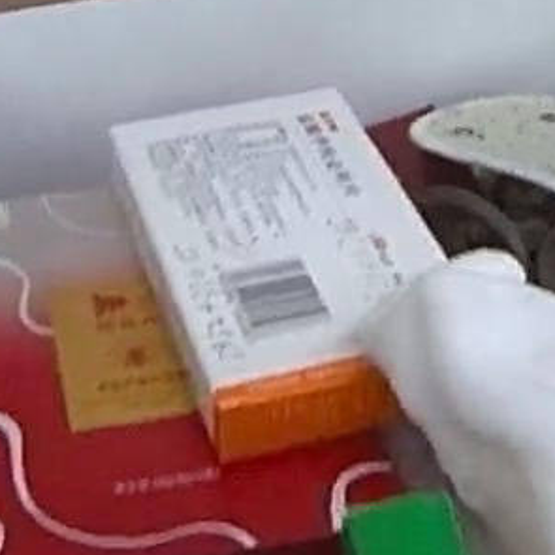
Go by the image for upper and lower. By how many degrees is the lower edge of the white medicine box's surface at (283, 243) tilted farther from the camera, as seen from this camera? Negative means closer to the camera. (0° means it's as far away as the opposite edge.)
-52
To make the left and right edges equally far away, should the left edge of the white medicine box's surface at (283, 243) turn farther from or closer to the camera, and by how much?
turn it closer to the camera by 2 deg
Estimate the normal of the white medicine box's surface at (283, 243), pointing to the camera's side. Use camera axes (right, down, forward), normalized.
(-0.03, -0.77, -0.63)
